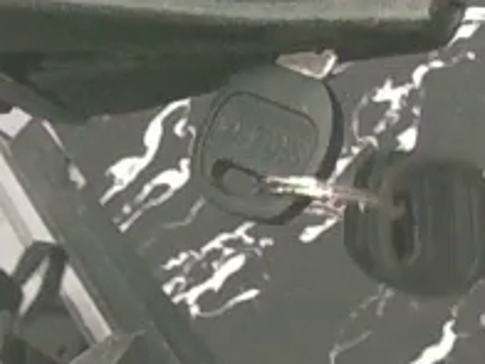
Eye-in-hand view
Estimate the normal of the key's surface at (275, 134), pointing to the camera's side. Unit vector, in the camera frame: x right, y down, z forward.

x=-0.35, y=-0.23, z=-0.91

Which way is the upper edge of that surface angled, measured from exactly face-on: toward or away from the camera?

Away

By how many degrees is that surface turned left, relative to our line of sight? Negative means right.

20

